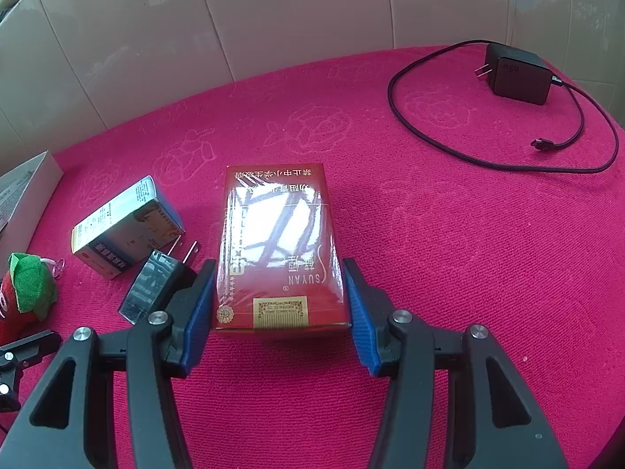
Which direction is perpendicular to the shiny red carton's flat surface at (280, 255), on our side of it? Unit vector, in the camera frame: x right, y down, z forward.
x=0.08, y=-0.52, z=-0.85

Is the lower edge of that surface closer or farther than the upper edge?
closer

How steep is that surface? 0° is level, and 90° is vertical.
13°

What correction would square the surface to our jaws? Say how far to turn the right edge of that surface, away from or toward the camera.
turn it away from the camera by 1°

